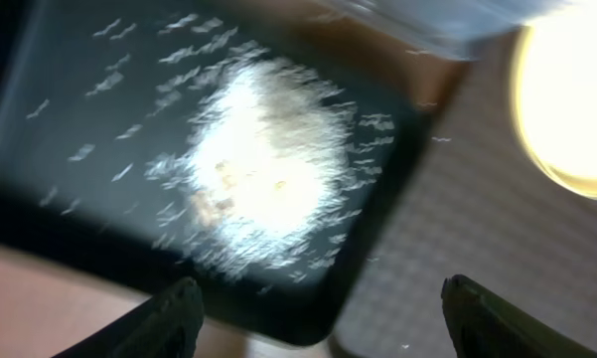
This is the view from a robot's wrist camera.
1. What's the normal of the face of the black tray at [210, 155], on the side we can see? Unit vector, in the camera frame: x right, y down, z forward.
[0.07, 0.20, -0.98]
